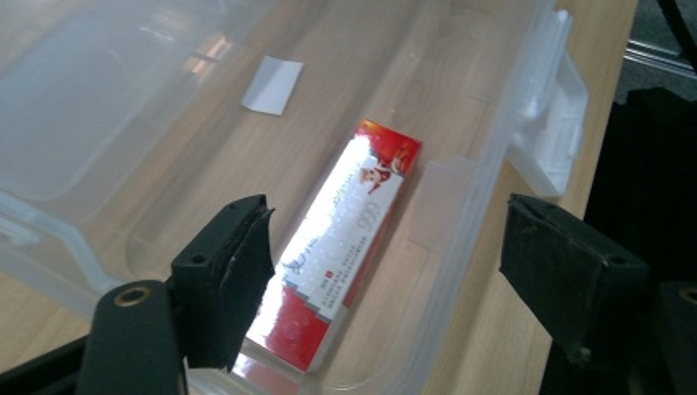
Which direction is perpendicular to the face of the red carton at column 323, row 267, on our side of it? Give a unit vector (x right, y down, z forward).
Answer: x=-0.02, y=-0.42, z=-0.91
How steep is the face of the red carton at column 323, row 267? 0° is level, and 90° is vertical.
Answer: 1 degree
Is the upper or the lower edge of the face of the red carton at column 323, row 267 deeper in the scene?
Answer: upper
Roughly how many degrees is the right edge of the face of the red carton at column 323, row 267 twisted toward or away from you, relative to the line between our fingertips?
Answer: 1 degree toward
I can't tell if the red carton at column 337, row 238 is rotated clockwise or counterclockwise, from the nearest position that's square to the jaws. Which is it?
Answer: CW
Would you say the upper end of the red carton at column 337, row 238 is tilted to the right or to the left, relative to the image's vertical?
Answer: right
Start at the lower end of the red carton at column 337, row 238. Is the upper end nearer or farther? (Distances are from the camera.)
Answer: farther
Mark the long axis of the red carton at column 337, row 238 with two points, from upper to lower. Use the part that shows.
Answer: column 392, row 128 and column 278, row 357
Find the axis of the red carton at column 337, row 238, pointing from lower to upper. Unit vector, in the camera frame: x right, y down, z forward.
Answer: x=0.42, y=-0.82, z=0.38
